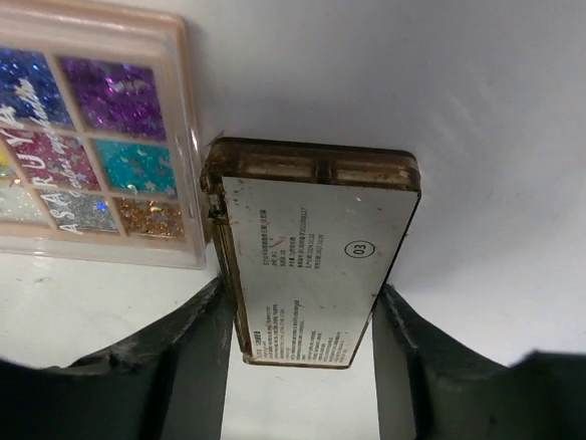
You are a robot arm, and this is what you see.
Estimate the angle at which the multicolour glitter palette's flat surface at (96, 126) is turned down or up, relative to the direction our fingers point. down by 3°
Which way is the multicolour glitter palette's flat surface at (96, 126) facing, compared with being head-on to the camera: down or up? down
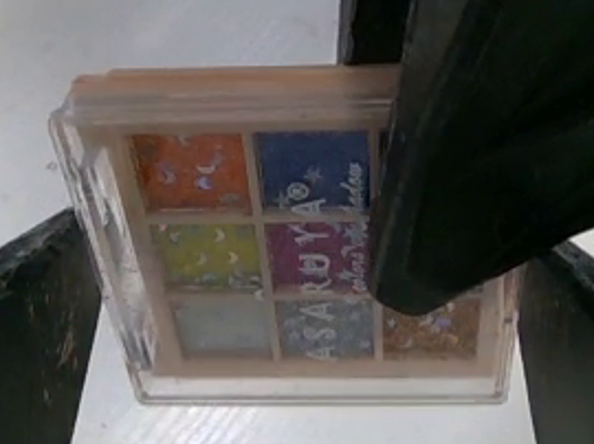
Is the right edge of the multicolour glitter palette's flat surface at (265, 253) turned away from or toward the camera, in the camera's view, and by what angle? toward by 6°
